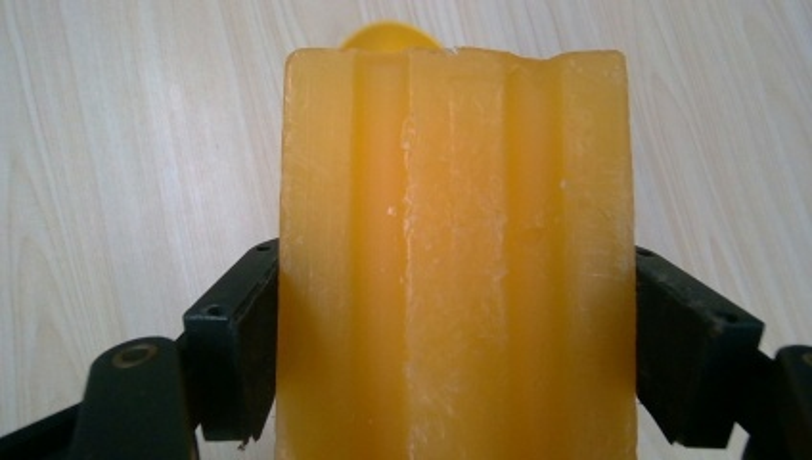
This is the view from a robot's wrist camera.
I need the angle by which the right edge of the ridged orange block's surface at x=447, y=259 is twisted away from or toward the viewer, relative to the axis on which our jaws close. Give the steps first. Normal (right, down, forward): (-0.02, -0.05, -1.00)
Line between the fingertips: (1.00, 0.01, 0.01)
Result: Toward by 2°
